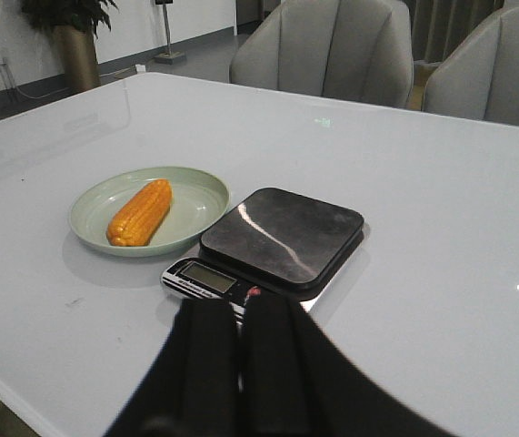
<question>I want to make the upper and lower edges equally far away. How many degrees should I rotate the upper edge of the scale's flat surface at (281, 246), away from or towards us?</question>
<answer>Turn it towards us by 53°.</answer>
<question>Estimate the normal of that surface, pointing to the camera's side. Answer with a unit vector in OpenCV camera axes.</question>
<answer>(-0.02, -0.84, -0.55)</answer>
